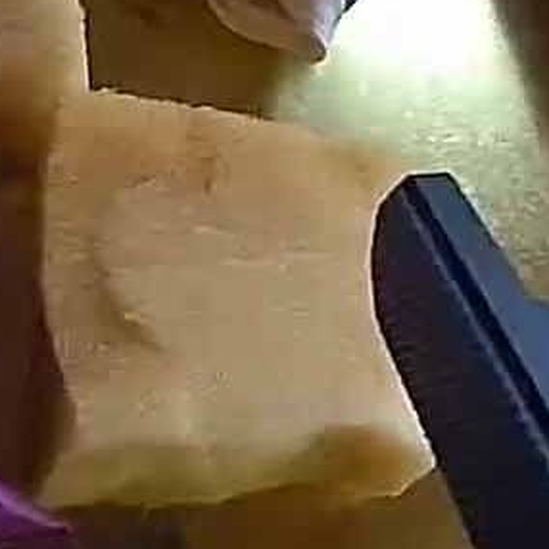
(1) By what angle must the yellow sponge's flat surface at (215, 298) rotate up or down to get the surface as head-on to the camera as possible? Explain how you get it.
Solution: Normal (right, down, forward): [0.38, -0.37, -0.85]
Result: Turn it 22° down
